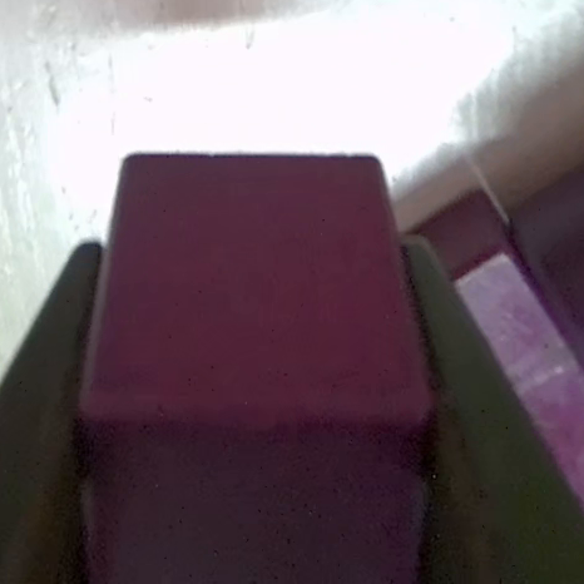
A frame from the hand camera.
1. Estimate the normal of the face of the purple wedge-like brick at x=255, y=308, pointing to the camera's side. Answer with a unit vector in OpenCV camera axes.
x=0.01, y=-0.70, z=-0.72
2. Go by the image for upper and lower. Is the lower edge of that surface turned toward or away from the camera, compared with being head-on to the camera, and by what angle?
toward by 43°
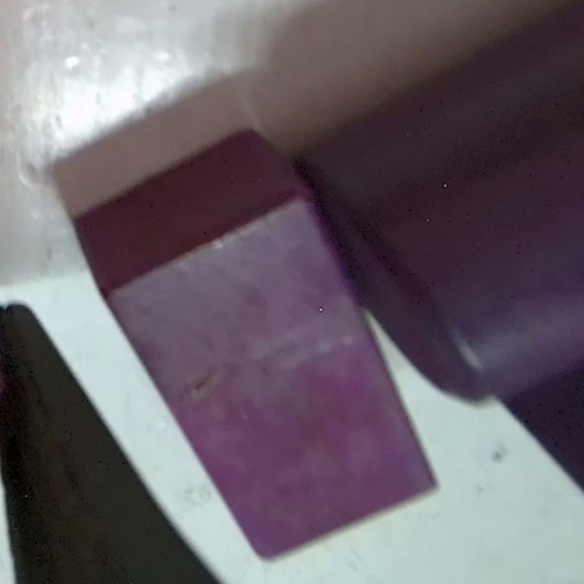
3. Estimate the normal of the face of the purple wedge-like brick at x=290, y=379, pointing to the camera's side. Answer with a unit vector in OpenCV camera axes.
x=0.43, y=0.65, z=-0.63
